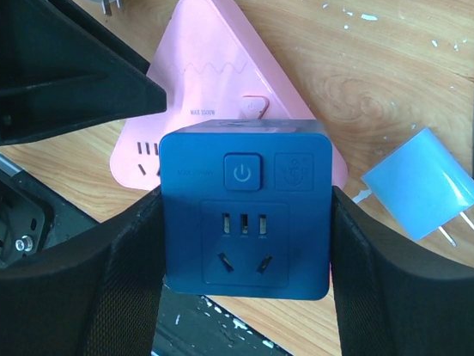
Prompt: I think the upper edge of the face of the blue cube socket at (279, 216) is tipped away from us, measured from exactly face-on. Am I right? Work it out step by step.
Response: Normal (right, down, forward): x=-0.17, y=0.18, z=-0.97
Result: no

